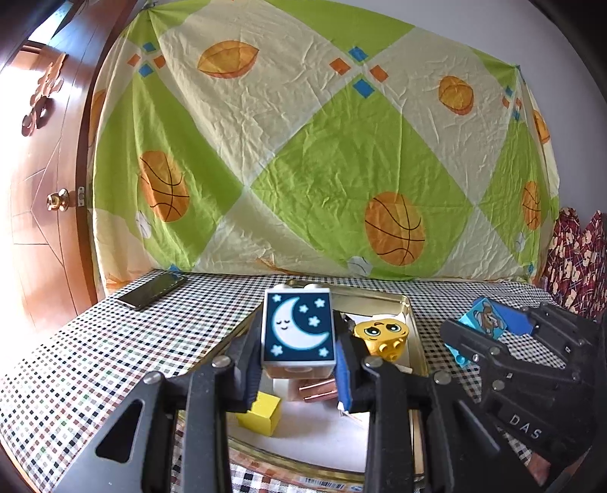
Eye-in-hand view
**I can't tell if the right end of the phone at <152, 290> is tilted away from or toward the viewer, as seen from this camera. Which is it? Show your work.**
Ends: right <184, 273>; left <120, 307>
Axis, left to right (right, down, forward): (0.26, -0.23, 0.94)
Result: away

